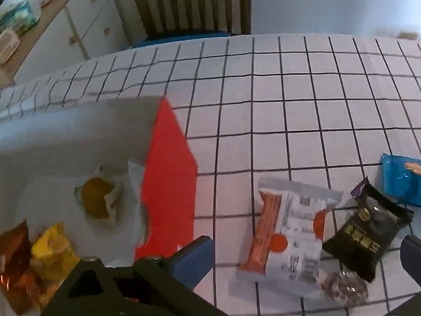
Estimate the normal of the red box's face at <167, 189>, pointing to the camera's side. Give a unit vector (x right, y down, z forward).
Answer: x=0.97, y=-0.06, z=-0.22
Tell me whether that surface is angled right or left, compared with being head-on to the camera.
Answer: right
